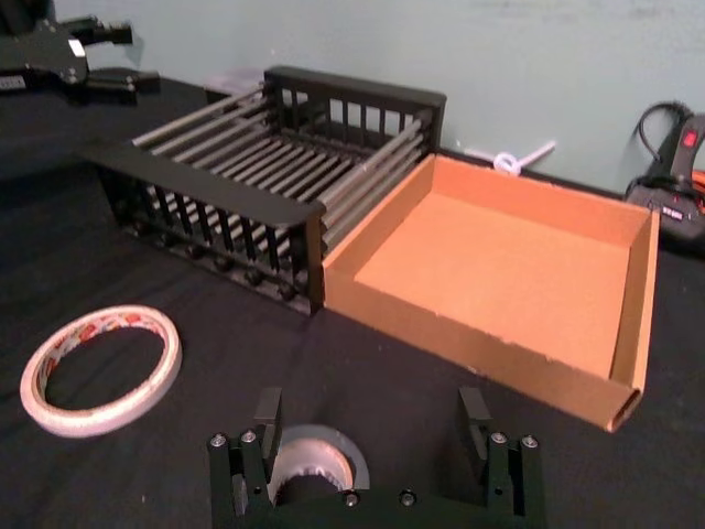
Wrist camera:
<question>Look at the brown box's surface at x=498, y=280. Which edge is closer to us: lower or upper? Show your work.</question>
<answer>Normal (right, down, forward): [-0.01, -0.77, -0.64]
Result: Lower</answer>
